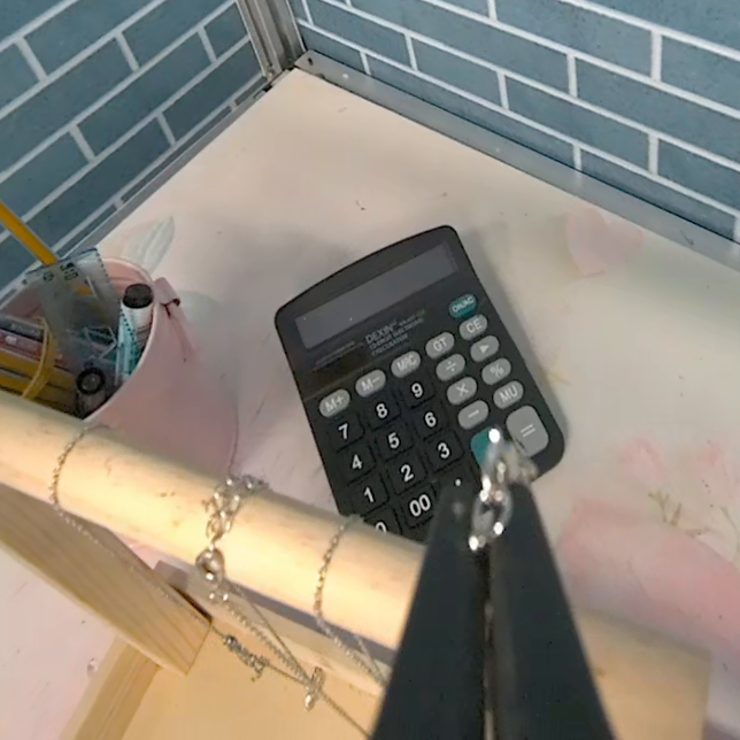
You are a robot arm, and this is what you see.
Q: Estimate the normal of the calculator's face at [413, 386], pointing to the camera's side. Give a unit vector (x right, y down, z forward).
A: x=-0.16, y=-0.37, z=-0.92
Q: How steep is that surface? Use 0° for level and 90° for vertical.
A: 8°.
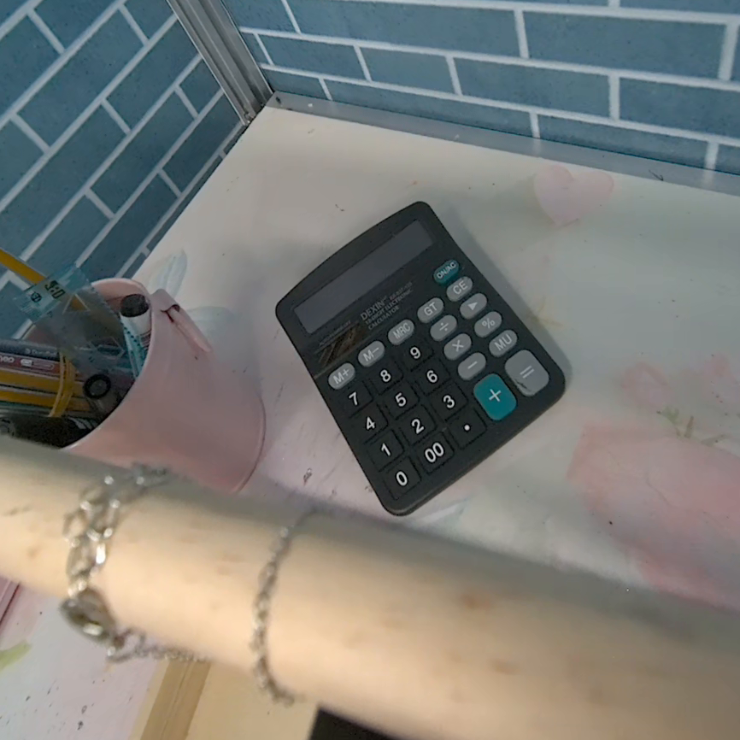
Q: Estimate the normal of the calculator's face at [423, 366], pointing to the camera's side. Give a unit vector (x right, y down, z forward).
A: x=-0.23, y=-0.31, z=-0.92
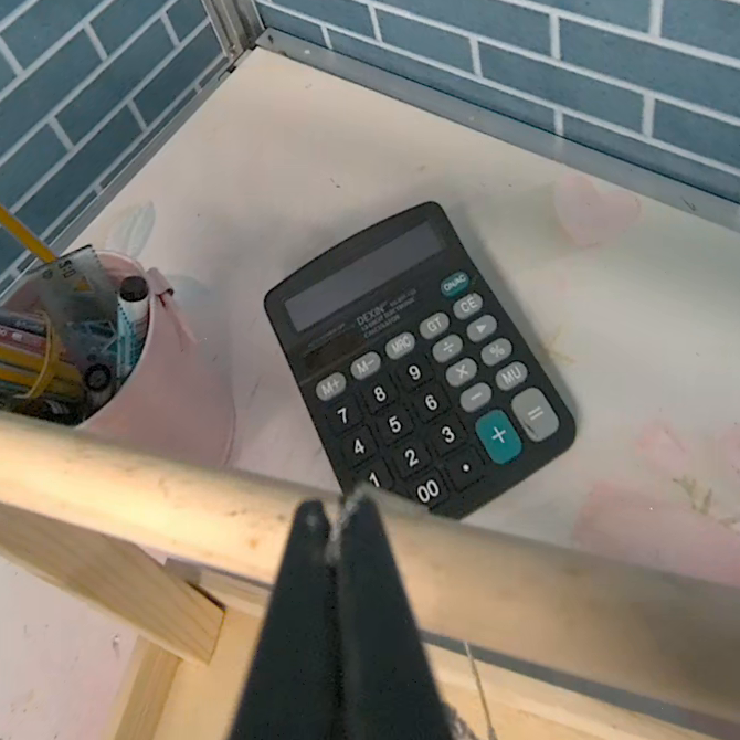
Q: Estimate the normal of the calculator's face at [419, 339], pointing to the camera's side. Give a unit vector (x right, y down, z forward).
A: x=-0.12, y=-0.31, z=-0.94
